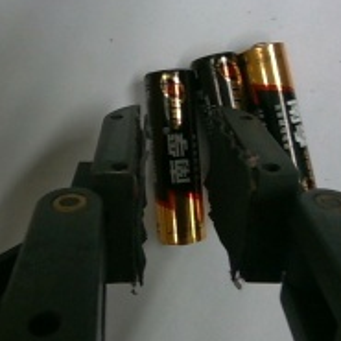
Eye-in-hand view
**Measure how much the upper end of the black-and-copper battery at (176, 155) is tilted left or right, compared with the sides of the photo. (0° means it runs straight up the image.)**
left by 6°

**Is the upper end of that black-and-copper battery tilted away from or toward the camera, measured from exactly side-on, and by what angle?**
toward the camera by 4°

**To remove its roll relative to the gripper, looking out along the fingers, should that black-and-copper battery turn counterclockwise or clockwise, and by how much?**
turn it clockwise by 6°

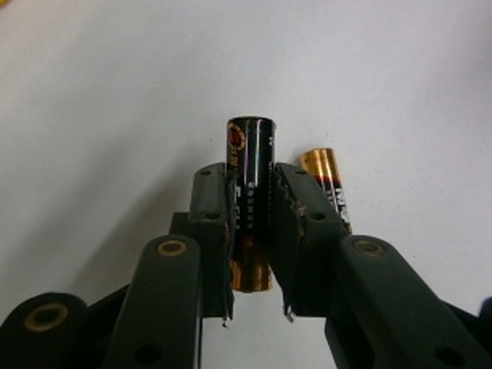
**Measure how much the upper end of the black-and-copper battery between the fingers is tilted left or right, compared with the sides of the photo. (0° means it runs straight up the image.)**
right by 1°

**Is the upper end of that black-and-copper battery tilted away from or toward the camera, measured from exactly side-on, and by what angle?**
toward the camera by 3°

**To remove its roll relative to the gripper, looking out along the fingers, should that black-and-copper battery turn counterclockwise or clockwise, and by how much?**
0°

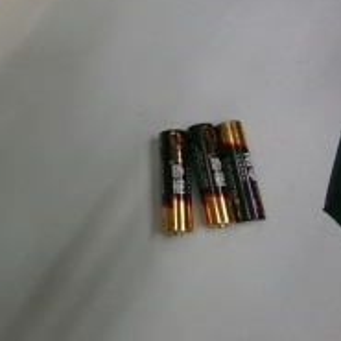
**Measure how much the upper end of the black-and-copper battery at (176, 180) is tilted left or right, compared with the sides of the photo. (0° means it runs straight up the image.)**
left by 2°

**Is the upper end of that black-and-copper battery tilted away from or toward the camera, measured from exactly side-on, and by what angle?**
away from the camera by 9°

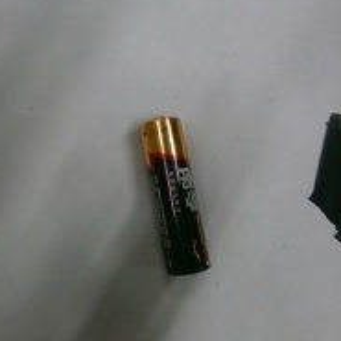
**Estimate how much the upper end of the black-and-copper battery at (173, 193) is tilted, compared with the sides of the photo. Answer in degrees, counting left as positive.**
12

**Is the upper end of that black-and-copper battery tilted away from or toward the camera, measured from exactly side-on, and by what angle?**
0°

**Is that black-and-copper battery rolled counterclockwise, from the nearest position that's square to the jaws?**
yes

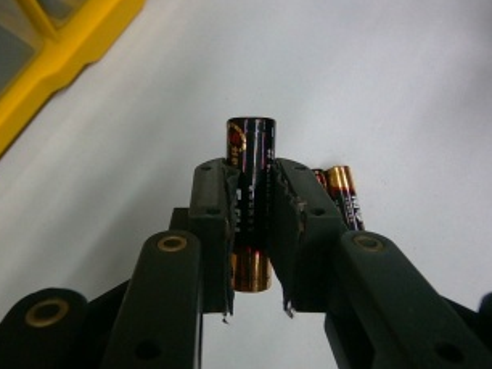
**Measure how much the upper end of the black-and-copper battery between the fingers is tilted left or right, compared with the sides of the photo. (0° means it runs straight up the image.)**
right by 2°

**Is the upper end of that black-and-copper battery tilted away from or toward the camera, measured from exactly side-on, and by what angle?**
toward the camera by 13°

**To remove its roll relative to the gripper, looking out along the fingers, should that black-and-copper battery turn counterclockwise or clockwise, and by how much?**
turn it counterclockwise by 1°

